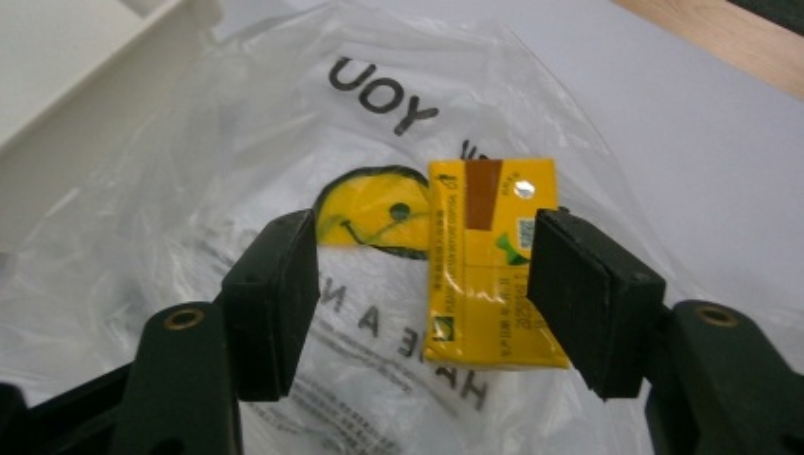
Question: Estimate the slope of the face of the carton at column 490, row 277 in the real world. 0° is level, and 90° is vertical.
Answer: 15 degrees

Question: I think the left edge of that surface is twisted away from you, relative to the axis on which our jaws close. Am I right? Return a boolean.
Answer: True

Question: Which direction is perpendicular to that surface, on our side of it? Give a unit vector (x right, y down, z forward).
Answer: (-0.17, -0.08, -0.98)

